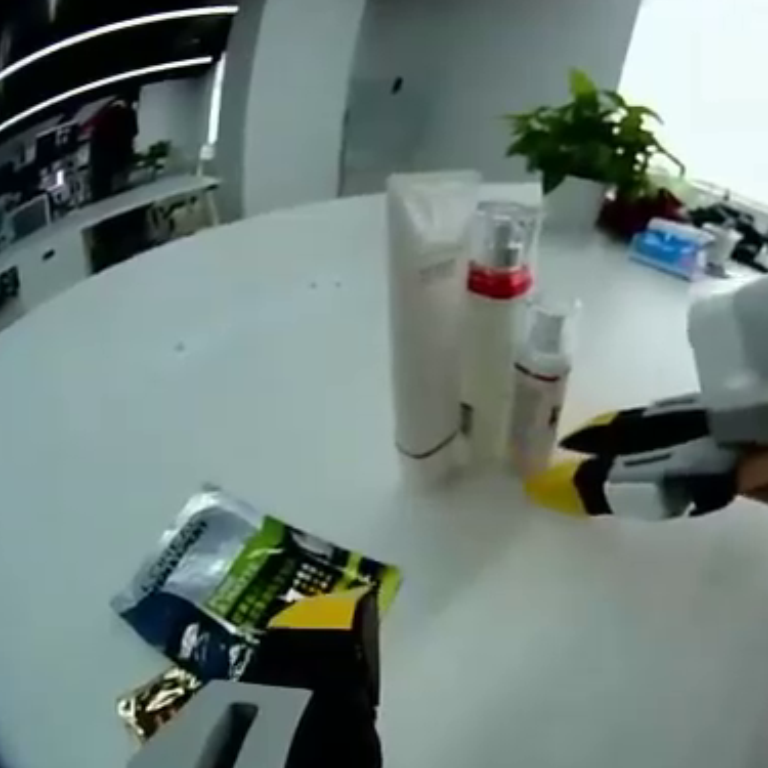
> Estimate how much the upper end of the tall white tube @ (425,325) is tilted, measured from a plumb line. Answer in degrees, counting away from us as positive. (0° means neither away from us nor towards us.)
2
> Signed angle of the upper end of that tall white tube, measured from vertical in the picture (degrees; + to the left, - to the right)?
-2
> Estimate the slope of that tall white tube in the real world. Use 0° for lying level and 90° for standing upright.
88 degrees.
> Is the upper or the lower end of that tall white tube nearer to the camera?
The upper end.
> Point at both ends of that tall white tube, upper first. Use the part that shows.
(438,170) and (425,480)
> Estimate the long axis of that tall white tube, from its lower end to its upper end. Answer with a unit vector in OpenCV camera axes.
(-0.05, -0.84, -0.53)
